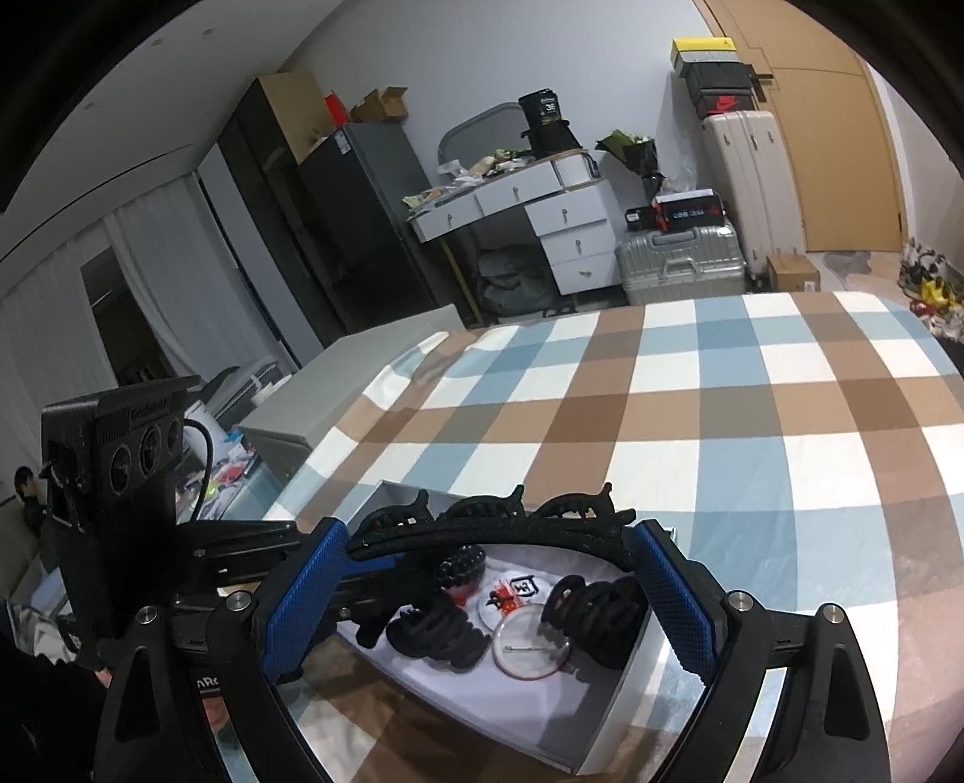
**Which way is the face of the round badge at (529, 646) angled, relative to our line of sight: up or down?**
up

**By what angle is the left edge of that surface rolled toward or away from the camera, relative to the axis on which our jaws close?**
20 degrees away

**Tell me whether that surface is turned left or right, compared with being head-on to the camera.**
left

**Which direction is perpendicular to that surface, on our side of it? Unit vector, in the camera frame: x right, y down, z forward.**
x=-0.36, y=-0.76, z=-0.54

